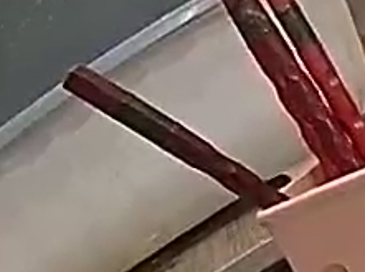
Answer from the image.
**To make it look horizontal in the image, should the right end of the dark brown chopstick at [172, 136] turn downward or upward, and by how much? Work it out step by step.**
Ends: right [275, 203]; left [69, 73]
Result: turn it 32° up

